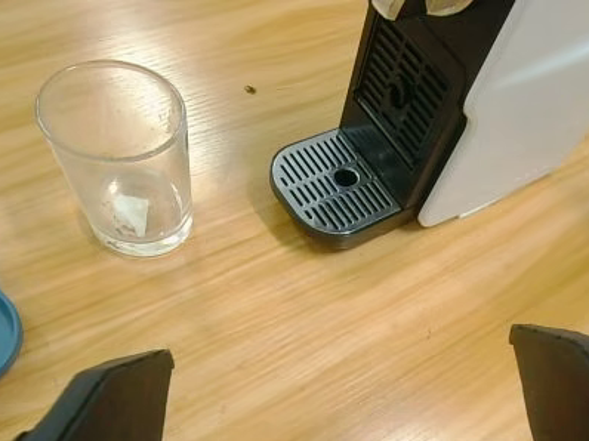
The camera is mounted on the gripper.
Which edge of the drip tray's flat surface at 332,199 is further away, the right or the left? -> Right.
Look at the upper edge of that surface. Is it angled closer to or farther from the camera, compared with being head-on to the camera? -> Farther.
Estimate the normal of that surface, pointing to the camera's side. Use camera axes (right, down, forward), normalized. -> x=0.13, y=-0.63, z=-0.77
